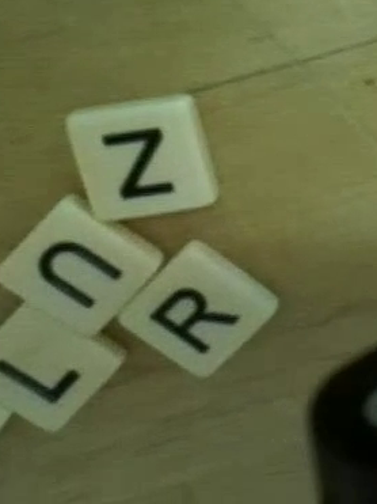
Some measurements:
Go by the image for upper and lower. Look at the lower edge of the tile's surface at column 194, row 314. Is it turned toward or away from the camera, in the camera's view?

Away

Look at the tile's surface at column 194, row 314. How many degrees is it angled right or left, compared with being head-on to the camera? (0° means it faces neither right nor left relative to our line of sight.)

16° left

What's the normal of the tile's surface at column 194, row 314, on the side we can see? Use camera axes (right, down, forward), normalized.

[-0.26, 0.44, -0.86]

